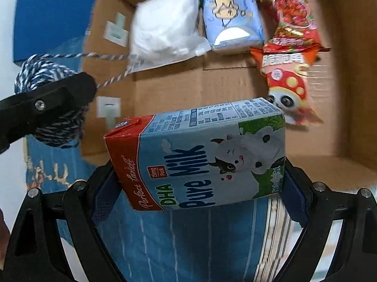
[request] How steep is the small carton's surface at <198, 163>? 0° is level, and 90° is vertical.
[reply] 25°
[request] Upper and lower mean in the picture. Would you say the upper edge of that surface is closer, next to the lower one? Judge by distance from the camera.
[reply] yes
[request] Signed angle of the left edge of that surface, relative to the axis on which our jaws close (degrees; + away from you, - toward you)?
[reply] 2
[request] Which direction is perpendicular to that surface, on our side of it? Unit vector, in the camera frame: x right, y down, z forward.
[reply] (-0.09, 0.45, -0.89)
